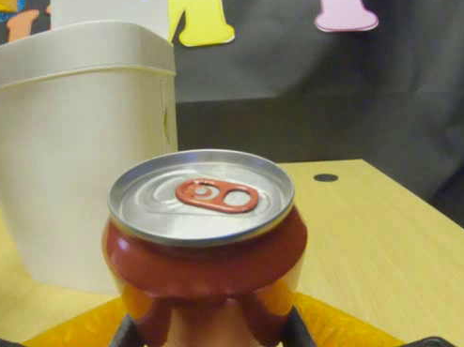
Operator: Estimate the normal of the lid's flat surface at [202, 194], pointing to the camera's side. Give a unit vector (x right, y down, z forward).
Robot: [-0.04, -0.83, -0.55]
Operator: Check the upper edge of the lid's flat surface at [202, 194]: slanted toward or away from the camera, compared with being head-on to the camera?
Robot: Away.
